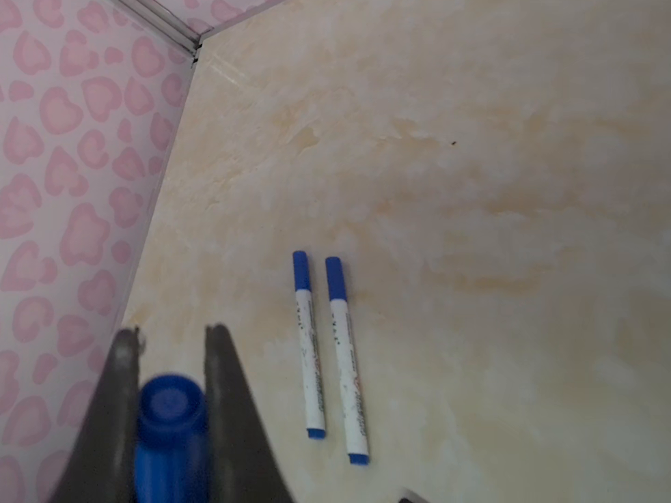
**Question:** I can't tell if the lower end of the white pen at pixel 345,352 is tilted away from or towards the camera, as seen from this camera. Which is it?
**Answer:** Towards

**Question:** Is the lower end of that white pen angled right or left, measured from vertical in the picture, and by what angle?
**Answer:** 8 degrees right

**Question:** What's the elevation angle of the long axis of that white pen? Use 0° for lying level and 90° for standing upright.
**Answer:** 0 degrees

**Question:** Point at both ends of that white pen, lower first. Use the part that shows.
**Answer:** 360,465 and 332,257

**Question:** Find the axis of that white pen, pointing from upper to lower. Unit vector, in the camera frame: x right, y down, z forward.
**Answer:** [0.09, 0.91, -0.41]

